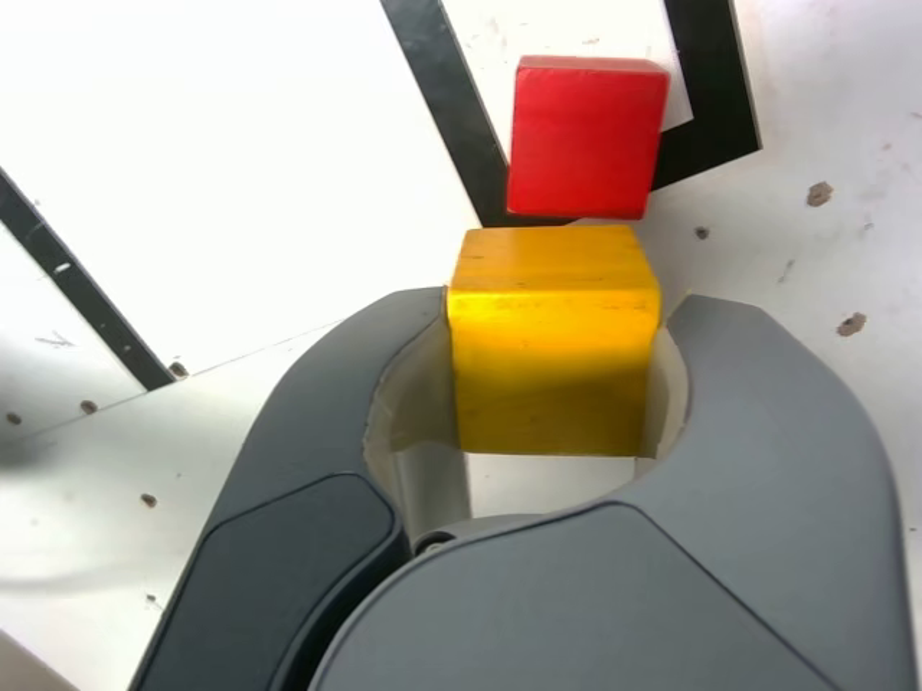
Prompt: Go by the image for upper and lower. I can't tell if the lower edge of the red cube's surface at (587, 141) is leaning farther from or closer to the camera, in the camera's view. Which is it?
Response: farther

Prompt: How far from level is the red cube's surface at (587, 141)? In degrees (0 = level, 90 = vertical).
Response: 2°

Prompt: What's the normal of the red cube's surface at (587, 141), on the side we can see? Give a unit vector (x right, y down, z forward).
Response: [-0.11, 0.48, -0.87]

